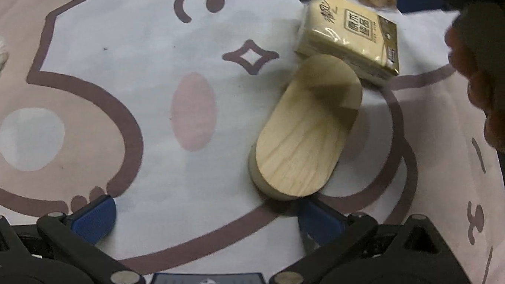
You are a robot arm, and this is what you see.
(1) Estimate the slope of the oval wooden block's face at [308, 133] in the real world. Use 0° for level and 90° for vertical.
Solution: 4°
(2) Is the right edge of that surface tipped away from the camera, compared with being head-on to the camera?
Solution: yes
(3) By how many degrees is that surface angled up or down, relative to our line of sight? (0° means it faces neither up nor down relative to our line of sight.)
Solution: up by 15°
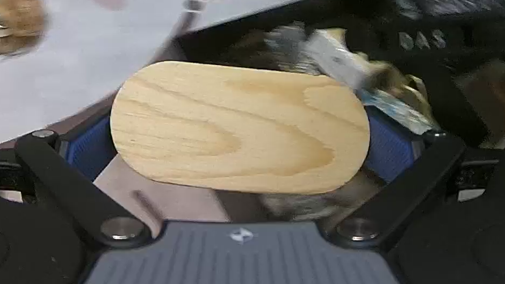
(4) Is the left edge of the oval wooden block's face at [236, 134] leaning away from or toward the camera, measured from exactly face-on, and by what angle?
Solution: toward by 1°
